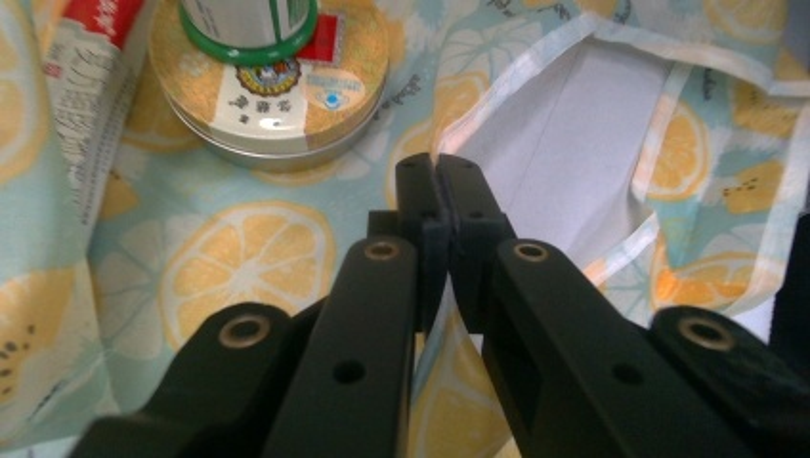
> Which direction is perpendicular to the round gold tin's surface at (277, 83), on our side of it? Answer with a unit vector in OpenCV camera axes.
(0.17, -0.29, -0.94)
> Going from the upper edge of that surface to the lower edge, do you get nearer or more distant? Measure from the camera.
nearer
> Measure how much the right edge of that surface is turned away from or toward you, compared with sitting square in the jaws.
10 degrees away
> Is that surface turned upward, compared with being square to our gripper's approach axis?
yes
